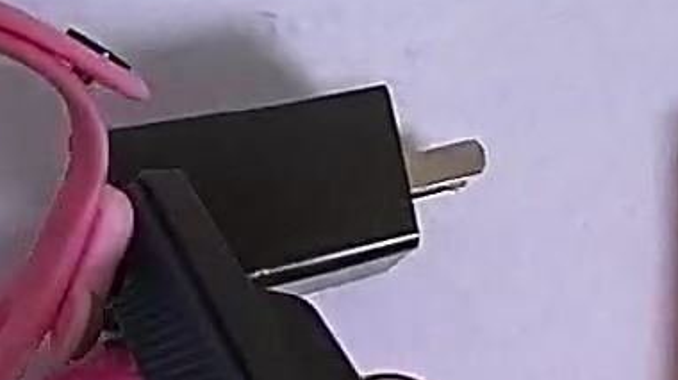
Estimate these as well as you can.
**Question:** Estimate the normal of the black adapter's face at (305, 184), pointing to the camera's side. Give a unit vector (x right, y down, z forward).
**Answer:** [0.14, -0.18, -0.97]

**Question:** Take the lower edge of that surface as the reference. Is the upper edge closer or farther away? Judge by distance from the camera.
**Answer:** Farther away.

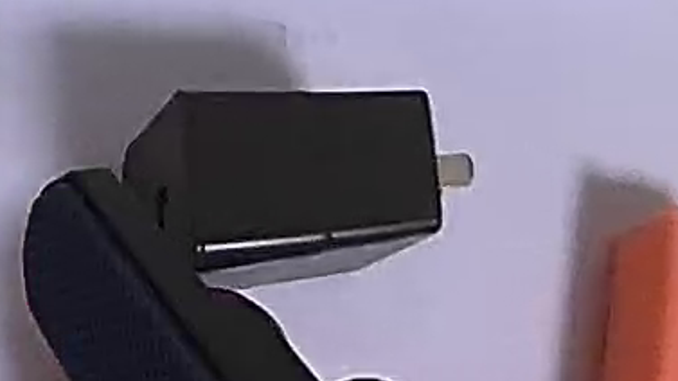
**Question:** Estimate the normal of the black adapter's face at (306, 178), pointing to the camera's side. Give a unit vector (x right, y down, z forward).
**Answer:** [0.46, -0.24, -0.86]

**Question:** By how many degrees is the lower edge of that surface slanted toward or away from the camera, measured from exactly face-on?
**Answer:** Toward by 16 deg.

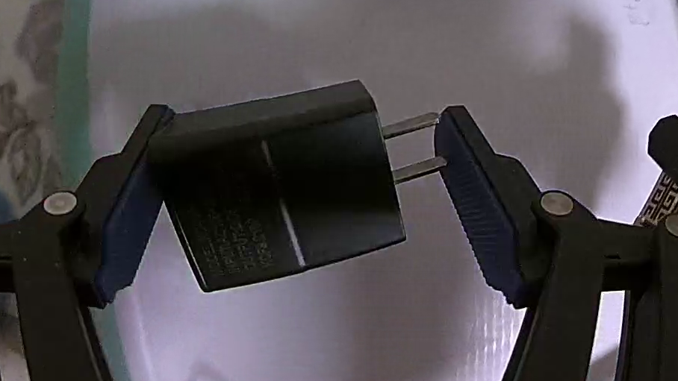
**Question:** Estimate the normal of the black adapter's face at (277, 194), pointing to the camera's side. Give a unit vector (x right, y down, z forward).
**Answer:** [0.15, 0.31, -0.94]

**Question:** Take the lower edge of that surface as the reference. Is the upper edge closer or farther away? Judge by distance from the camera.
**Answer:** Closer.

